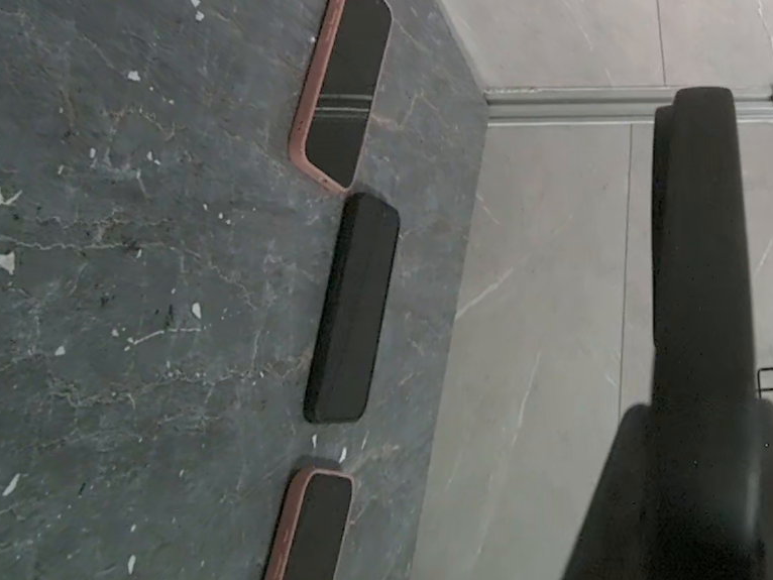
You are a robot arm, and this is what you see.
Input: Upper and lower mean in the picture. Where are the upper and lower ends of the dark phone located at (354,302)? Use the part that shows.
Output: (373,193) and (334,422)
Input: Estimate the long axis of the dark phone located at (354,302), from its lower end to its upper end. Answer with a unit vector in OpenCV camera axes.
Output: x=0.10, y=-0.99, z=0.07
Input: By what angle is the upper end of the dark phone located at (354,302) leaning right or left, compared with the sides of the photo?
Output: 10° right
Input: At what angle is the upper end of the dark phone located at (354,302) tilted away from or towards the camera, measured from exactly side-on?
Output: 3° away from the camera
